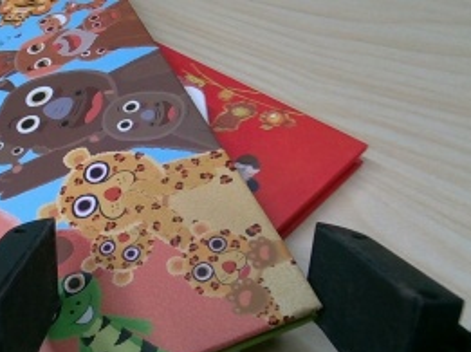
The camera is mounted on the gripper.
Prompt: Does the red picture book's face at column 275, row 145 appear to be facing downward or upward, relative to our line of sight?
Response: up

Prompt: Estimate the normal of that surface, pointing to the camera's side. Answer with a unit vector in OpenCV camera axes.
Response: x=-0.04, y=-0.63, z=-0.78

